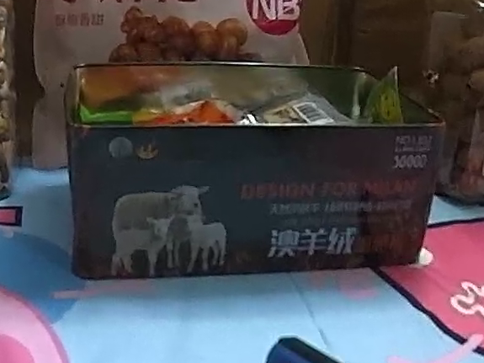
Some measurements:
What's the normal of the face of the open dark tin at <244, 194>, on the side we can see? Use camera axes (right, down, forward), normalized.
x=0.24, y=0.40, z=-0.89
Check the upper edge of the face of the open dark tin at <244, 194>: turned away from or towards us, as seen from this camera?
towards us
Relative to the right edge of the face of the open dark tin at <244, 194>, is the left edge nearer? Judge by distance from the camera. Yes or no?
yes
